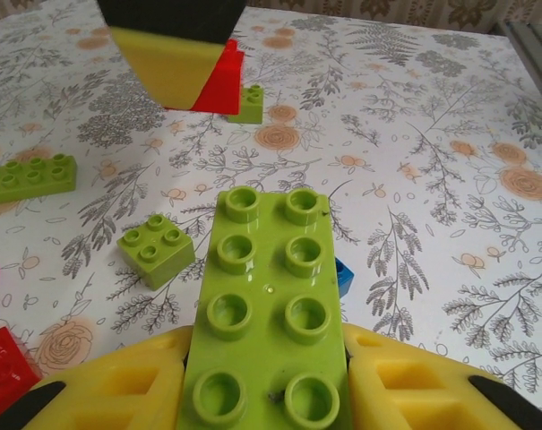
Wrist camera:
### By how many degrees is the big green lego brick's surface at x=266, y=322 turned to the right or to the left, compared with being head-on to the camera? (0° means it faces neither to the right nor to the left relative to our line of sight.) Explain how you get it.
Normal (right, down, forward): (0.01, -0.68, -0.73)
Result: 0 deg.

